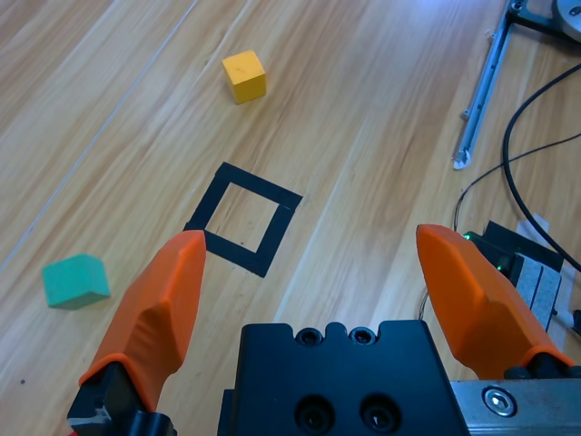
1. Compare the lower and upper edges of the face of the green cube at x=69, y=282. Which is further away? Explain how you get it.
Normal (right, down, forward): [0.04, -0.32, -0.95]
Result: Upper
